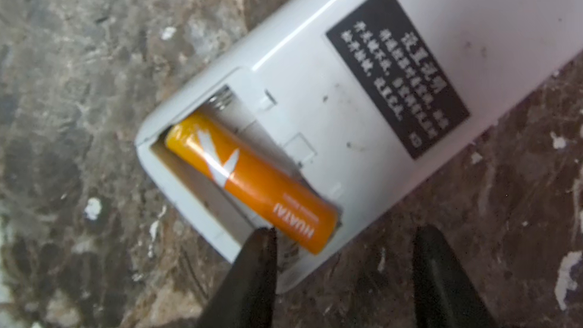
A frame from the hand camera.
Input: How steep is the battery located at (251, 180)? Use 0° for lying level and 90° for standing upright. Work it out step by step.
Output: Ends: right (329, 239); left (174, 121)
Axis, left to right (right, down, forward): x=0.79, y=0.56, z=0.23
Up: x=0.04, y=0.49, z=-0.87
Result: 6°
